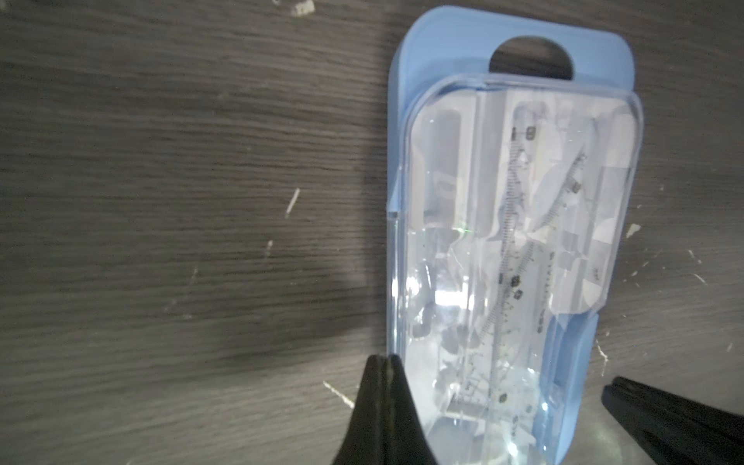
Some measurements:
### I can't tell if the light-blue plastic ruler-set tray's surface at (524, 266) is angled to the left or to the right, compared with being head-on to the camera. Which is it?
right

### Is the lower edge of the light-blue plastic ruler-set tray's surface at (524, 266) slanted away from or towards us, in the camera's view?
away

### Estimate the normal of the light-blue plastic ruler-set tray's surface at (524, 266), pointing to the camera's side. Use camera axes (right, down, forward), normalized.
[0.25, 0.26, -0.93]

